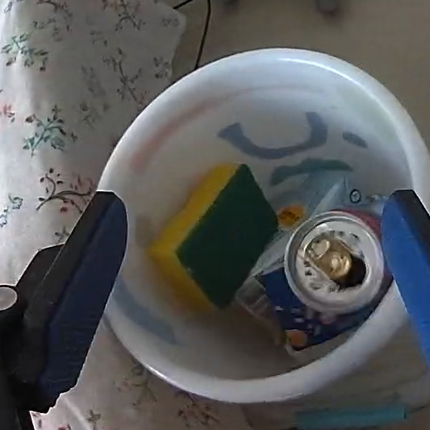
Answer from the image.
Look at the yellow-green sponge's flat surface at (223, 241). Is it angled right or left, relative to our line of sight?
Right.
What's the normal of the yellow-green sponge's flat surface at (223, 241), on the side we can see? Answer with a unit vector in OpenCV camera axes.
x=0.63, y=0.06, z=-0.78
